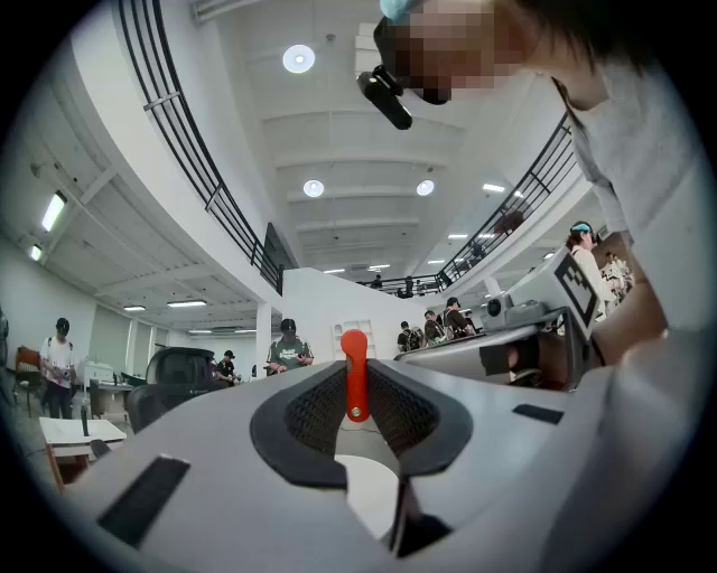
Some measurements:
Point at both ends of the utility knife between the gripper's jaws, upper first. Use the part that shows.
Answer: column 356, row 329 and column 357, row 421
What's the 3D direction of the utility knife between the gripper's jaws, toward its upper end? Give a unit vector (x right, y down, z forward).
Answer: x=-0.01, y=-1.00, z=0.10
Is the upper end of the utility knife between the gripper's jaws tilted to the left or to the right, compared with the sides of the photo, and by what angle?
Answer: to the left by 1 degree
